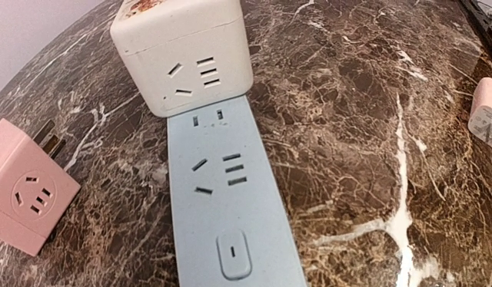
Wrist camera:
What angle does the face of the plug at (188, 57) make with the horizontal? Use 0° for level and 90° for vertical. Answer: 89°.
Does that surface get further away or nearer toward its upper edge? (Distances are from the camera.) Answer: Nearer.
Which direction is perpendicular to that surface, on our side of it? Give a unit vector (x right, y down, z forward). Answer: [0.22, 0.74, -0.64]
